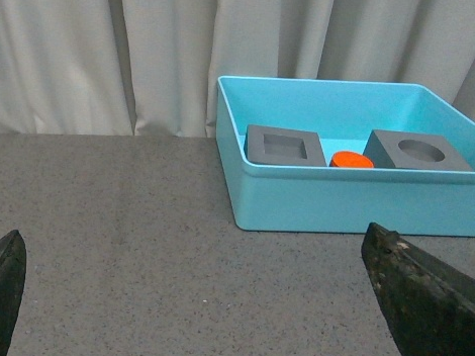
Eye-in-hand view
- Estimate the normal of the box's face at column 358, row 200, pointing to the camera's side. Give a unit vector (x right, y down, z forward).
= x=0.14, y=0.66, z=-0.74
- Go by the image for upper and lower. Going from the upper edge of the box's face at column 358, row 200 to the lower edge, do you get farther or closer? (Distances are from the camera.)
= Farther.
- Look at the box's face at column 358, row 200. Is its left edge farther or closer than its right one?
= Closer.
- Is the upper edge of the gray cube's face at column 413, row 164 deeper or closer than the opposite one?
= Deeper.
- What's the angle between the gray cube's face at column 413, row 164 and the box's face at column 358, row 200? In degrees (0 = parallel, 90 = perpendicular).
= 86°.
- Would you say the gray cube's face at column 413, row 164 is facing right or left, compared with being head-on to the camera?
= Right.
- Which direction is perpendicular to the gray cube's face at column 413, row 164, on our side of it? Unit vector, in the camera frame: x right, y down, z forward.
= x=0.15, y=-0.80, z=-0.59
